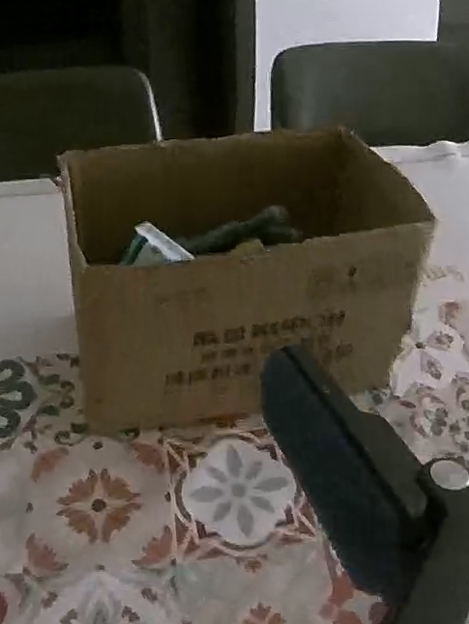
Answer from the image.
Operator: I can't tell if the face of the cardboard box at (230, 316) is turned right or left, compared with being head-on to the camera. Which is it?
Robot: Right.
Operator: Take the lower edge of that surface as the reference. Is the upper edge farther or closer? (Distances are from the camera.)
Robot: Closer.
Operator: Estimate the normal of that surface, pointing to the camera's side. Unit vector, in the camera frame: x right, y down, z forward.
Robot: (0.26, 0.66, -0.70)
